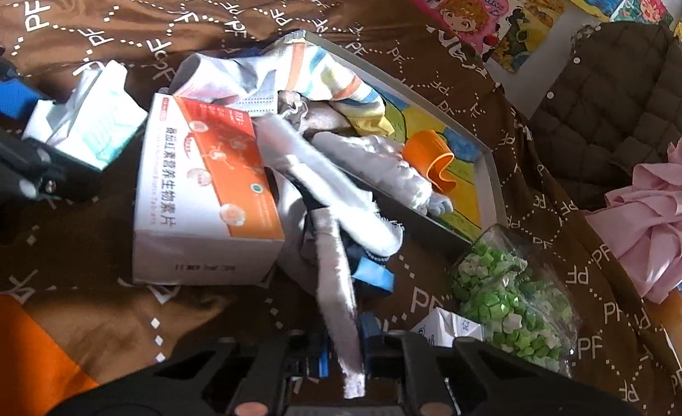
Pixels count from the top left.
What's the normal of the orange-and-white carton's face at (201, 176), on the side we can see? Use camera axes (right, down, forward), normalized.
[0.52, -0.65, -0.55]
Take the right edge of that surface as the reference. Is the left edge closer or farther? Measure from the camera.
Closer.
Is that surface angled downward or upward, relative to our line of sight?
Up.
